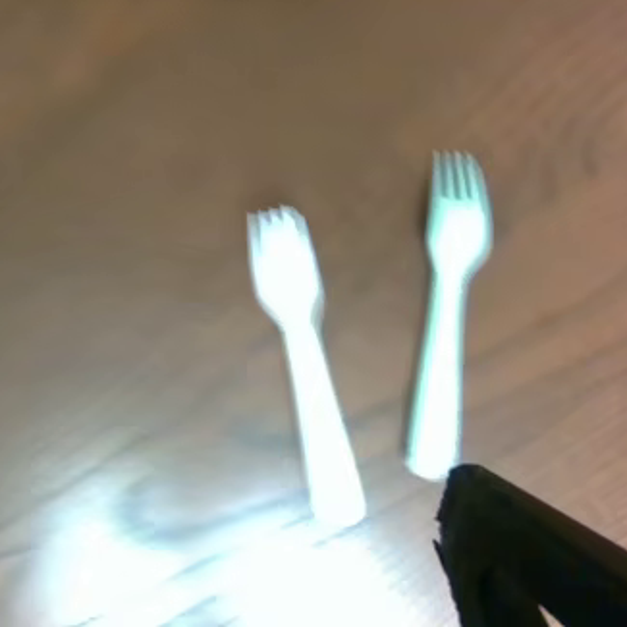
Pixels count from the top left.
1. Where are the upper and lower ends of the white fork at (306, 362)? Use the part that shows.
(269, 210) and (346, 527)
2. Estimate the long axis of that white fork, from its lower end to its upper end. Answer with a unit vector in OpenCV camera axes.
x=-0.22, y=-0.95, z=-0.22
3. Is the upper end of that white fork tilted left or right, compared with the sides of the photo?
left
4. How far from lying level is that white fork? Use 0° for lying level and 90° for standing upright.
0°
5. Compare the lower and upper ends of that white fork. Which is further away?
lower
